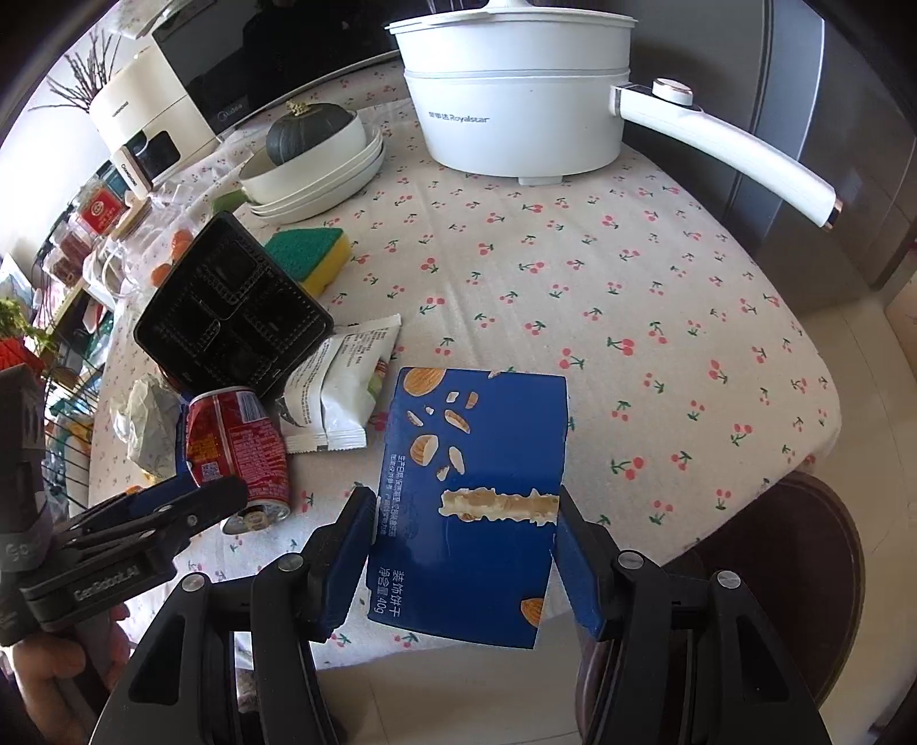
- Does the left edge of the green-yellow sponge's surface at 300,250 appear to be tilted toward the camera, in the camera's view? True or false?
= False.
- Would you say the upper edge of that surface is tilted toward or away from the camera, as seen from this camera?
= Away.
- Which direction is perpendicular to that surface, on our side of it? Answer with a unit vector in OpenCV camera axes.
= (-0.19, -0.47, -0.86)
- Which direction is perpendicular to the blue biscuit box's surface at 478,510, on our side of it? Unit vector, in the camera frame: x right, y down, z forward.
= (-0.17, -0.27, -0.95)
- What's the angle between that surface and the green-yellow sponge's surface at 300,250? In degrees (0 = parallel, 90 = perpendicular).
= 12 deg.
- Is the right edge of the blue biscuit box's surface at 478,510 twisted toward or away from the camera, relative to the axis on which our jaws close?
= Toward.
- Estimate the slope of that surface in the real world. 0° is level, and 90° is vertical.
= 14 deg.
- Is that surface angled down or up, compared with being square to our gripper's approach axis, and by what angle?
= 26 deg up.
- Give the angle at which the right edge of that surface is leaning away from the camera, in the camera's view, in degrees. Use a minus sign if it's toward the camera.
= -6
